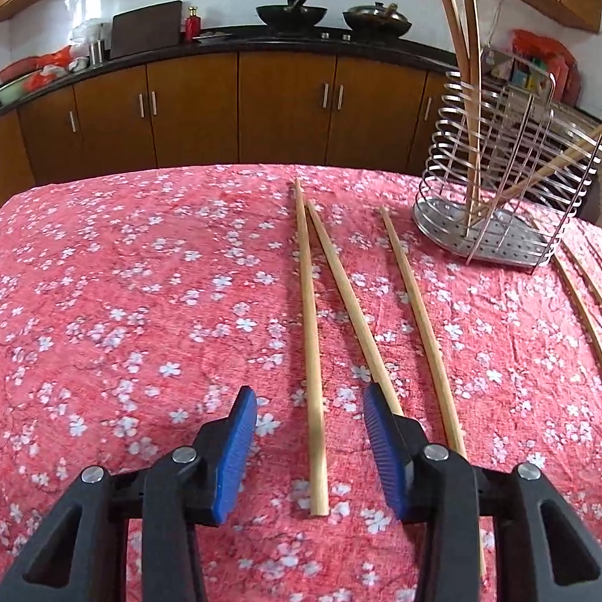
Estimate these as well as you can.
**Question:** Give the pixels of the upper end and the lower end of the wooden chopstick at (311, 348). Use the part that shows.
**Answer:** (300, 179) and (322, 516)

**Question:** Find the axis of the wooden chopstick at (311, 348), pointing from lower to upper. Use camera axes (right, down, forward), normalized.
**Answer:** x=-0.03, y=-0.73, z=0.68

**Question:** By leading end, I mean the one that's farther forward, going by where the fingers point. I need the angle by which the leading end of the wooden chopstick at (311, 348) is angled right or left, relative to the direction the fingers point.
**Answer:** left by 4 deg

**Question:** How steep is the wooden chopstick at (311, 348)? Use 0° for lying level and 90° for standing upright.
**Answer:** 0 deg

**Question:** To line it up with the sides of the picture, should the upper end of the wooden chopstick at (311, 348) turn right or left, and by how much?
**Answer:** turn it right by 4 deg

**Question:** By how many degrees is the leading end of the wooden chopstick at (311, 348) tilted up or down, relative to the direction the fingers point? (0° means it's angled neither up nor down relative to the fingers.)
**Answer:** up by 34 deg

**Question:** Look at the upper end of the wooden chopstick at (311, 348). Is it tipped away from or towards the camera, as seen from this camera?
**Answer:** away

